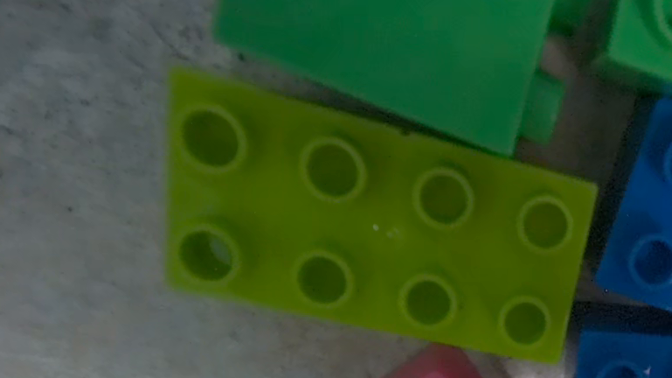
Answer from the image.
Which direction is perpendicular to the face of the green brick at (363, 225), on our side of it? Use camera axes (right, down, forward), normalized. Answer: [-0.26, 0.09, -0.96]
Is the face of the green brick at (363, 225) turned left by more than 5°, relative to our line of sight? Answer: yes
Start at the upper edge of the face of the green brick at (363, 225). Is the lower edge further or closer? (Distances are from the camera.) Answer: further
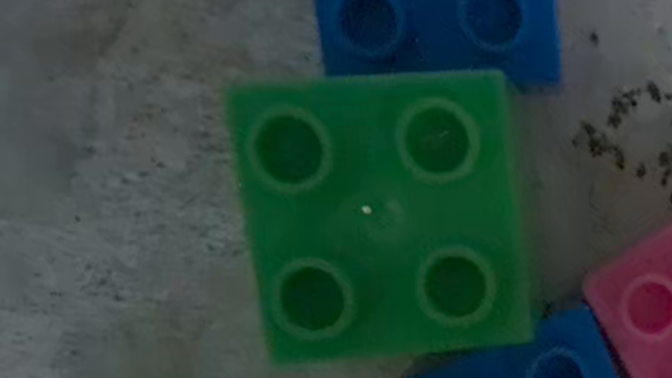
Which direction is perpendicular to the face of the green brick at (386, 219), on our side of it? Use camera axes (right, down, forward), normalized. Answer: [-0.28, 0.03, -0.96]
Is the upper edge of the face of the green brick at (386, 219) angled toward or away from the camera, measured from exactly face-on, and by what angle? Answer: toward by 3°
